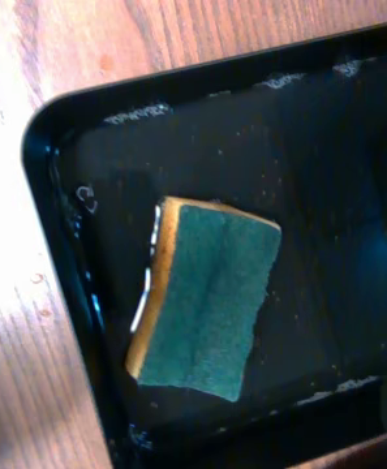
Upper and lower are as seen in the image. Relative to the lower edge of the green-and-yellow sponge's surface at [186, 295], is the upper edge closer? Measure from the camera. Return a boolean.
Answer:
True
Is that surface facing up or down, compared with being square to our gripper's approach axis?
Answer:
Up
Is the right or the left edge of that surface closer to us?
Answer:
The left edge
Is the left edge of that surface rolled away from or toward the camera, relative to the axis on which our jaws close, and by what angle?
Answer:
16 degrees toward the camera
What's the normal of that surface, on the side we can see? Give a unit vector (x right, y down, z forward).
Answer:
[0.31, 0.17, -0.94]
